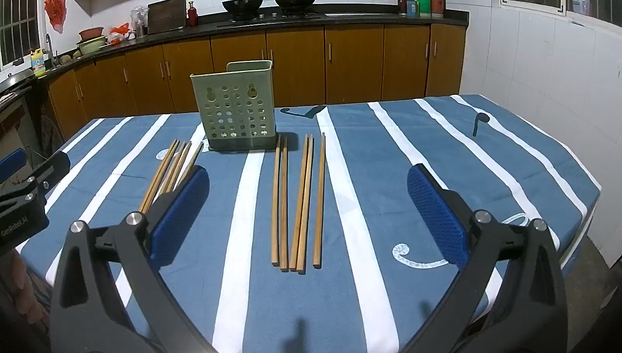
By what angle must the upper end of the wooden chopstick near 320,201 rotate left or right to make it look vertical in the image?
Turn it left by 3°.
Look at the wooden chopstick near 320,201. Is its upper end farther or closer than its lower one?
Farther.
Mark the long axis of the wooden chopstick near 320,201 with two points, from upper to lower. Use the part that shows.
323,133 and 316,268
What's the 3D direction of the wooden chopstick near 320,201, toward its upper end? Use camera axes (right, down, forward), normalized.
x=0.07, y=-0.66, z=0.75
